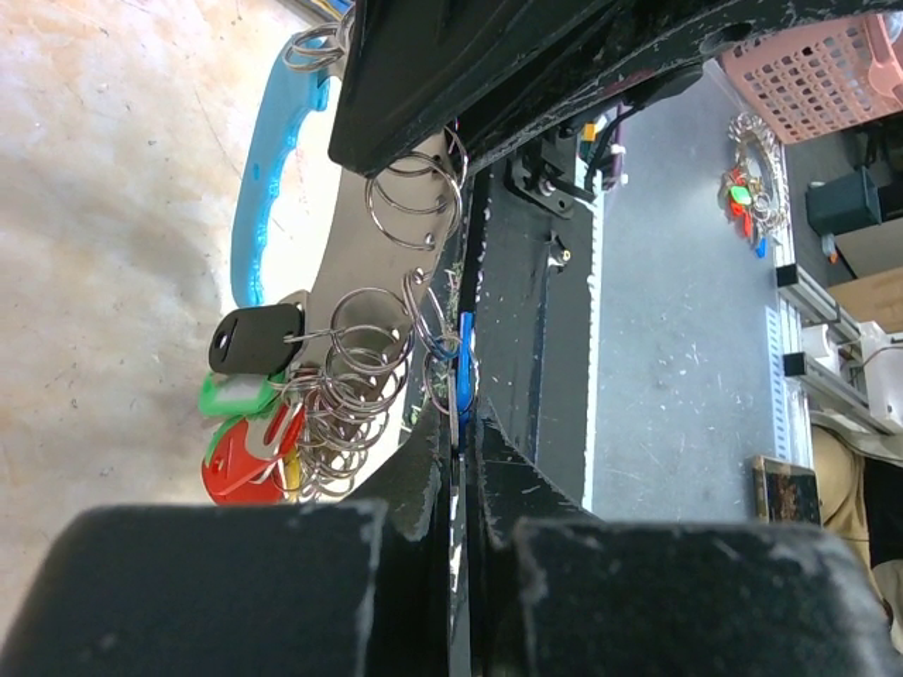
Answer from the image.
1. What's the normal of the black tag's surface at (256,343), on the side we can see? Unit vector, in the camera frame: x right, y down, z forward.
(-0.59, -0.30, -0.75)
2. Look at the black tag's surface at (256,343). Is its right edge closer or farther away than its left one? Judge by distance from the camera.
closer
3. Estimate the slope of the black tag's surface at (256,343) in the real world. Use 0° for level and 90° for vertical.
76 deg
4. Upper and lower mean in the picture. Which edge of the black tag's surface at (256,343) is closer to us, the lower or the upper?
the lower edge
